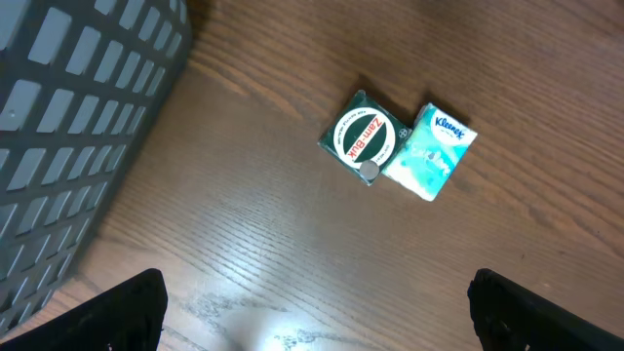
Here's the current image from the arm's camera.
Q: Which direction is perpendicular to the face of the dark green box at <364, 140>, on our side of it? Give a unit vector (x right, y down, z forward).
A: [-0.02, 0.06, -1.00]
